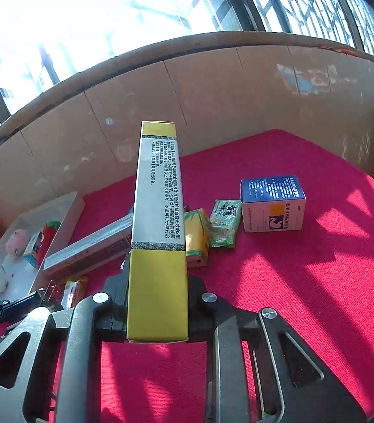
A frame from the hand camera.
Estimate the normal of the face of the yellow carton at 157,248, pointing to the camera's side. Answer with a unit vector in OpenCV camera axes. [0.16, -0.52, -0.84]
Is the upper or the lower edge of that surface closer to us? Lower.
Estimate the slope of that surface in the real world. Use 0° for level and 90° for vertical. 31°.
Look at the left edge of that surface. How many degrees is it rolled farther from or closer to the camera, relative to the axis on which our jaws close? Closer by 1°.
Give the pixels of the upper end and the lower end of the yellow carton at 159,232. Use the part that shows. 159,121 and 157,342
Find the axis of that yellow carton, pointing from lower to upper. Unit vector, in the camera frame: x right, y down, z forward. [-0.07, -0.85, 0.52]
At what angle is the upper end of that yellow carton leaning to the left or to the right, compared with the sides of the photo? 0°.
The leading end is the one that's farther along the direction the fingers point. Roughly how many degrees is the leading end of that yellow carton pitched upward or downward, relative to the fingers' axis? Up by 44°.
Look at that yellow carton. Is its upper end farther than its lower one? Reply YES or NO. YES
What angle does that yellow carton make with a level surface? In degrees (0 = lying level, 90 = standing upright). 20°.
